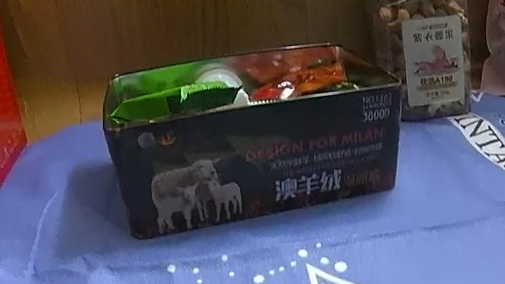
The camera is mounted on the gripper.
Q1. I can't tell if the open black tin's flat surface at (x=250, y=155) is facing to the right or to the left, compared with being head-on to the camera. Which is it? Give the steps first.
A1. Normal (right, down, forward): [0.25, 0.40, -0.88]
Result: right

